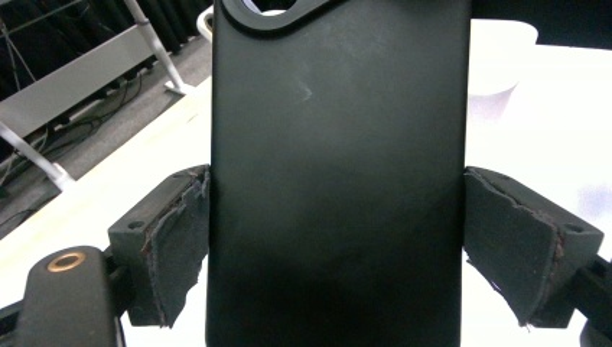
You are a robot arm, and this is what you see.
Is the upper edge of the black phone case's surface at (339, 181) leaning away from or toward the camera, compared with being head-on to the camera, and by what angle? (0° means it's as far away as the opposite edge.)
away by 3 degrees

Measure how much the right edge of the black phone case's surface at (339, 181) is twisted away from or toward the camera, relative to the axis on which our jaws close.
toward by 4 degrees

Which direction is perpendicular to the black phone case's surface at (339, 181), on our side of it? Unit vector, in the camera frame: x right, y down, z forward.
(-0.06, -0.07, -1.00)

